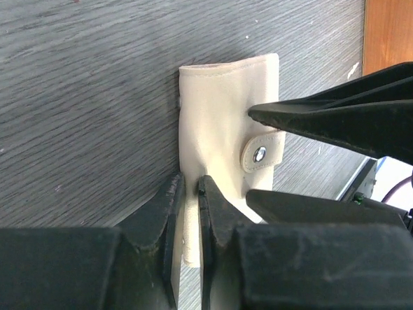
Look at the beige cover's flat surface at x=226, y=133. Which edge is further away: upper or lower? Lower.
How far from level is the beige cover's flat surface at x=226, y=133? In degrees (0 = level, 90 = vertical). 12°.
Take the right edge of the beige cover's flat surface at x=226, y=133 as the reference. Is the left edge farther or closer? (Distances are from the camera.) Closer.
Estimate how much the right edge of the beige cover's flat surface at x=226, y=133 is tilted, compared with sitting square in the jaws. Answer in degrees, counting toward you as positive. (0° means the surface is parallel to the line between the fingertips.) -34
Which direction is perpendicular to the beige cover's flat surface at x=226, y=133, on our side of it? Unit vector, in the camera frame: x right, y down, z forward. x=0.59, y=0.36, z=-0.72
